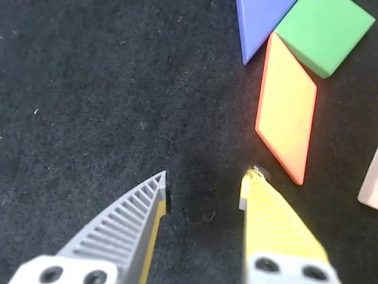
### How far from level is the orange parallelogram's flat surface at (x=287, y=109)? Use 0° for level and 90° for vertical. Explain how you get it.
Normal (right, down, forward): (0.05, -0.02, -1.00)
Up: (-0.04, 0.01, -1.00)
Result: 5 deg

